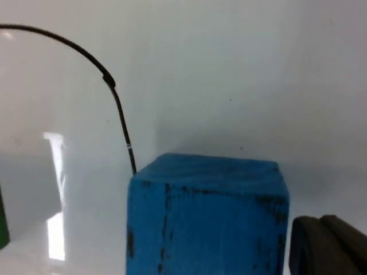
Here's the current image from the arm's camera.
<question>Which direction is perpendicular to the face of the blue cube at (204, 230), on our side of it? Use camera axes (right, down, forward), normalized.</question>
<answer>(-0.24, 0.08, -0.97)</answer>
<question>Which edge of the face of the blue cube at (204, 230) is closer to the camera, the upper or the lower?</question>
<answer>upper</answer>
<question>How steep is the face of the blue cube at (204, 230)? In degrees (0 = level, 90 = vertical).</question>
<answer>2 deg</answer>
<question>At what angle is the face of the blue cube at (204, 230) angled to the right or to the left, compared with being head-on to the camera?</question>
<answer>left by 11 deg</answer>
